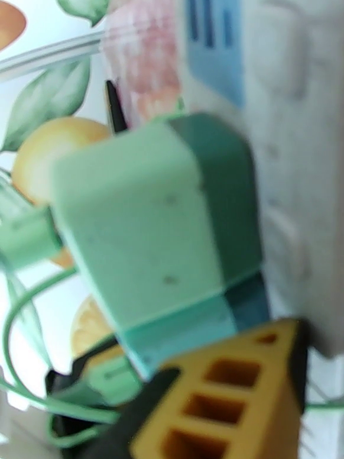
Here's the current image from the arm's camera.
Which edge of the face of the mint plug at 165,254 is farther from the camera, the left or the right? right
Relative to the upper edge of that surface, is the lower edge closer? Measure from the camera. no
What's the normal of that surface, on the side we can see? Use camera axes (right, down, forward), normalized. [0.28, 0.55, -0.79]
